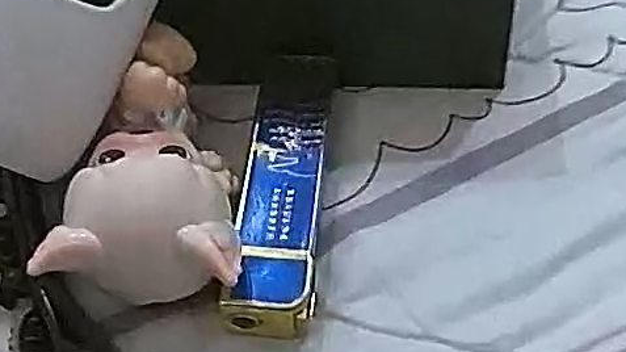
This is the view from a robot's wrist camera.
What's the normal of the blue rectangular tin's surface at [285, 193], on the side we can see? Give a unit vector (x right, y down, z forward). [-0.03, -0.60, -0.80]
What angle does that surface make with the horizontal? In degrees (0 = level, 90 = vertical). 3 degrees.
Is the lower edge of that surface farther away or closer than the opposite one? Closer.
